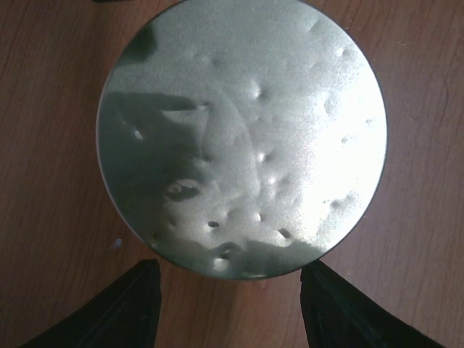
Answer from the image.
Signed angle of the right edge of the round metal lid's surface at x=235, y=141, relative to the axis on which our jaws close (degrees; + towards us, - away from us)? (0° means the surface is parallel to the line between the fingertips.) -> 0
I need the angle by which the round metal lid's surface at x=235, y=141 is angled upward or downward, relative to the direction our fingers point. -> 26° up
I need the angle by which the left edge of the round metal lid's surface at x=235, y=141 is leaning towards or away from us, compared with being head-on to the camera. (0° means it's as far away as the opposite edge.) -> 1° towards
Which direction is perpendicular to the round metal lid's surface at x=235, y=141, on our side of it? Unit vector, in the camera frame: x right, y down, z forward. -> (0.01, -0.03, -1.00)
